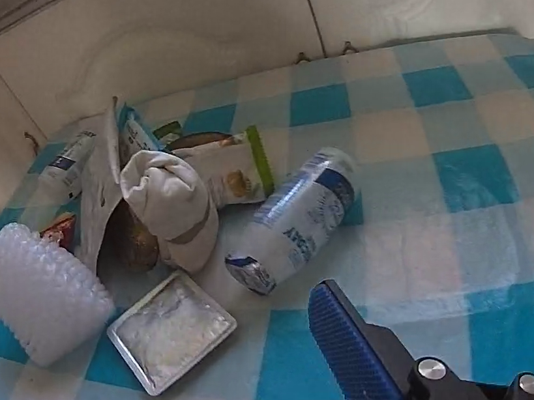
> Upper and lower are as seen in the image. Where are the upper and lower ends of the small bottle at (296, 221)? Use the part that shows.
(350, 157) and (239, 283)
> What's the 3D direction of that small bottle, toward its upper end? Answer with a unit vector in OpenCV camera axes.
x=0.65, y=-0.68, z=0.35
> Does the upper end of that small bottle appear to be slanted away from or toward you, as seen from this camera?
away
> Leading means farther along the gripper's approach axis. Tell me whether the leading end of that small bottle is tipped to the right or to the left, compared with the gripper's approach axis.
right
